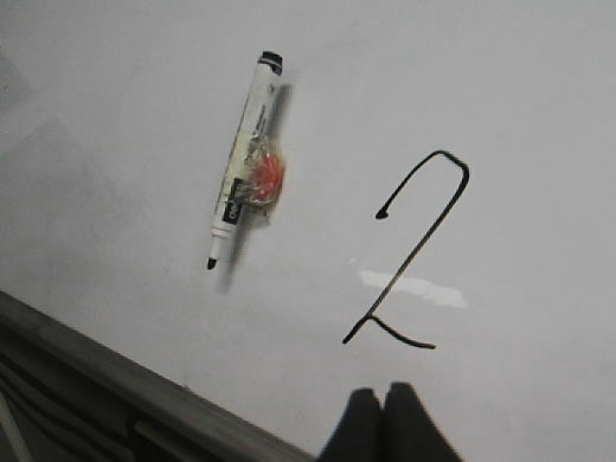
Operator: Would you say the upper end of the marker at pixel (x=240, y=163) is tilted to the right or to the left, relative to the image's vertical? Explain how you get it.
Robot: Ends: upper (x=272, y=52); lower (x=209, y=269)
Result: Right
